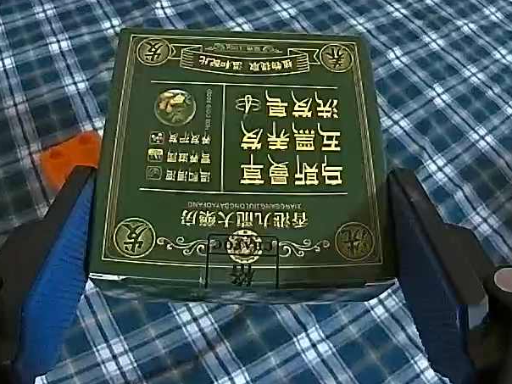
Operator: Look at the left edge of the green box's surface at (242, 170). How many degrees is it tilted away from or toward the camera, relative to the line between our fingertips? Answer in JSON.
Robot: {"direction": "toward", "degrees": 2}
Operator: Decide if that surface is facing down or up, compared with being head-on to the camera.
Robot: Up.
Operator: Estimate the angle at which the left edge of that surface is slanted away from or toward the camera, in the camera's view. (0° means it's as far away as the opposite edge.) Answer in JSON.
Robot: {"direction": "toward", "degrees": 4}
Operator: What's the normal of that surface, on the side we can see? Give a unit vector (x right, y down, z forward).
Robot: (0.08, -0.33, -0.94)
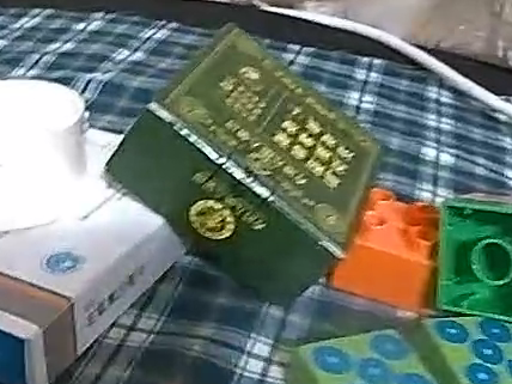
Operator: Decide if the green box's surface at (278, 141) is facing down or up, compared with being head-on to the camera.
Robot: Up.
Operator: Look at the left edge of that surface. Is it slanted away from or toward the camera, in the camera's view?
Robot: Toward.
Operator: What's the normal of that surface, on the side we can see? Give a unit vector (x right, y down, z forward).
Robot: (0.54, -0.58, -0.61)
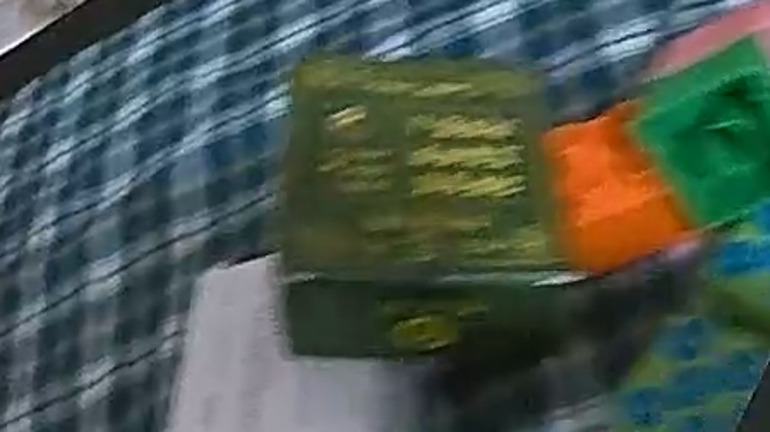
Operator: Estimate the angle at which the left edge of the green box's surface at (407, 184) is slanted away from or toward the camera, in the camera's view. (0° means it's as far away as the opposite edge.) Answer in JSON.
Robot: {"direction": "toward", "degrees": 5}
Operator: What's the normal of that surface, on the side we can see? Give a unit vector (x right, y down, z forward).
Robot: (0.04, -0.63, -0.78)
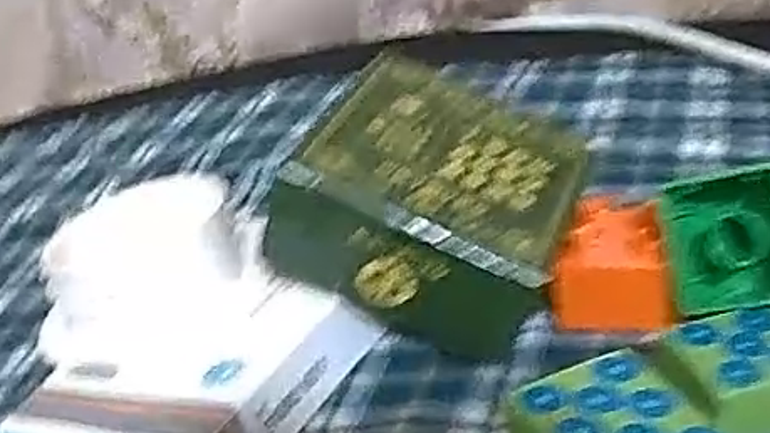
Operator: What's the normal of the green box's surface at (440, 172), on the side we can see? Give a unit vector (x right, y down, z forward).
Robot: (0.25, -0.74, -0.62)
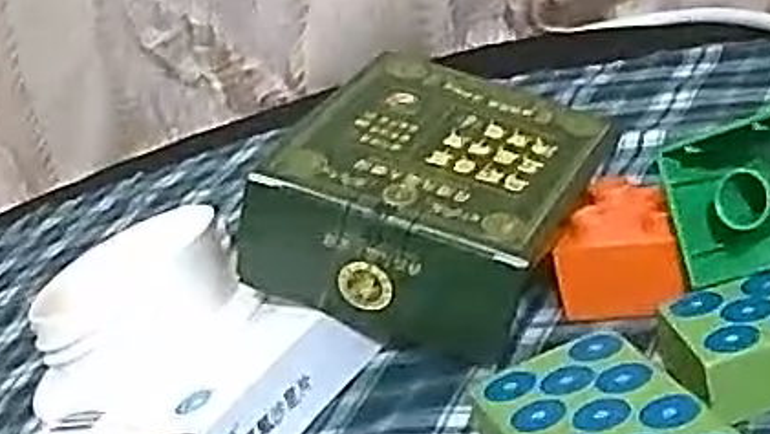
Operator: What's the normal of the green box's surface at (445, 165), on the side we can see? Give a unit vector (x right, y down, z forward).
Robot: (0.12, -0.79, -0.60)
